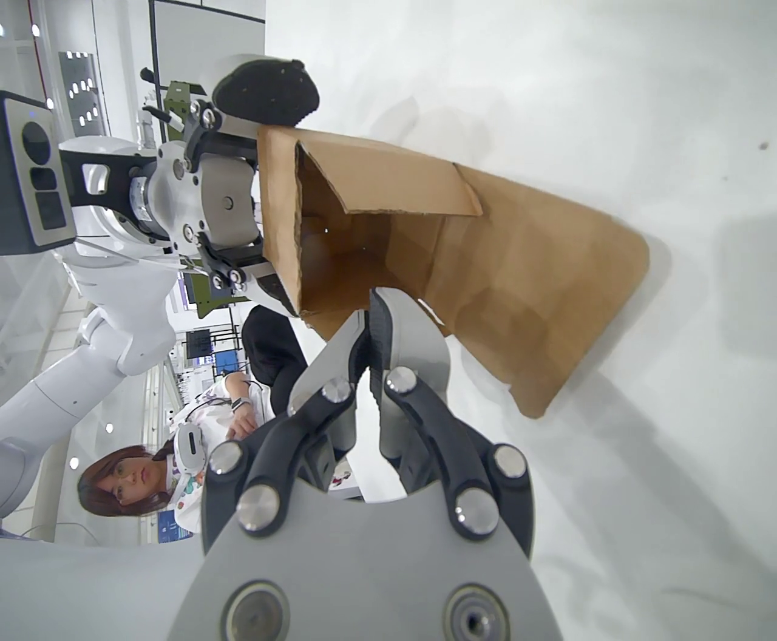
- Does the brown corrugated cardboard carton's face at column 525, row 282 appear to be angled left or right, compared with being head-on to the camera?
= left
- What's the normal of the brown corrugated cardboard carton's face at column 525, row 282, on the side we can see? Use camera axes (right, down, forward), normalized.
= [-0.83, 0.18, -0.52]
